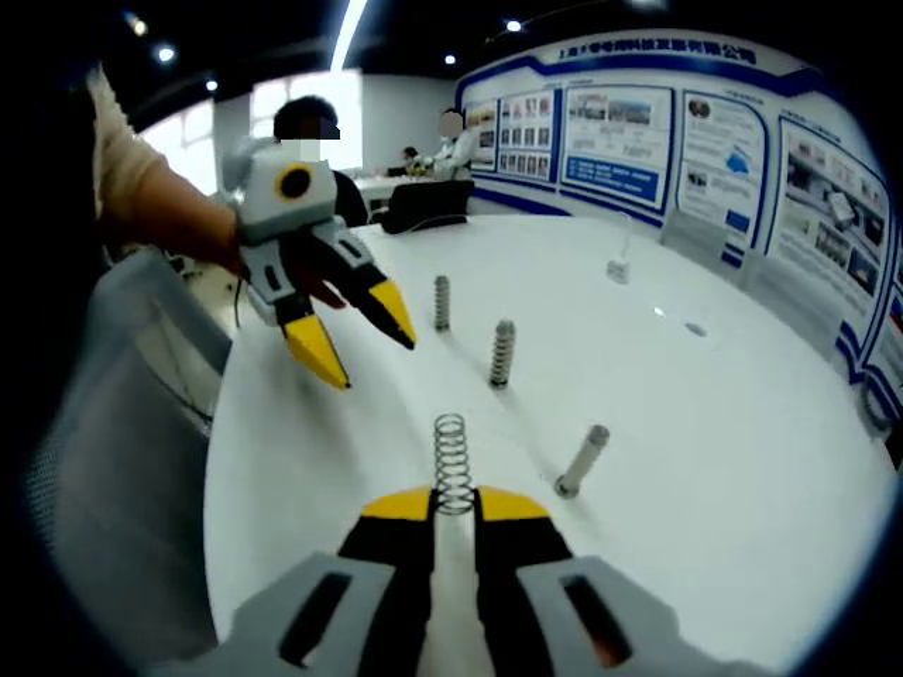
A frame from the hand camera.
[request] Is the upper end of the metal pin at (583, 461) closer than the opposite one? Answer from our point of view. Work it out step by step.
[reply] Ends: upper (604, 426); lower (560, 495)
Axis, lower to upper (right, down, forward): [0.02, -0.83, -0.56]
Result: Yes
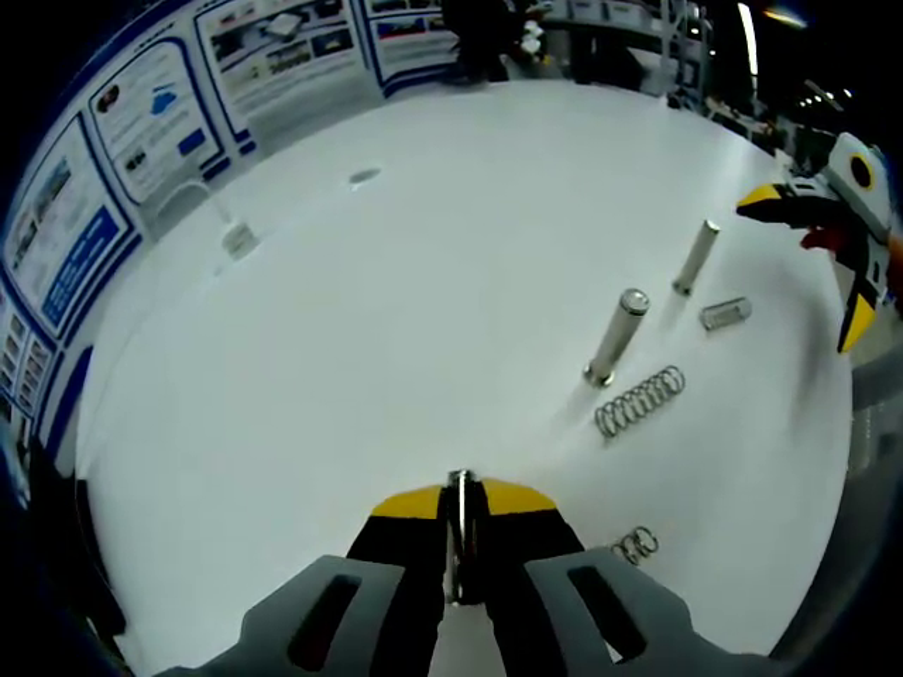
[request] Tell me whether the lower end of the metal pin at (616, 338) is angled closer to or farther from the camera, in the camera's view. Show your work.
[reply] Ends: lower (591, 385); upper (639, 290)
Axis, upper to lower (right, down, forward): [0.15, 0.57, 0.81]
Result: Farther
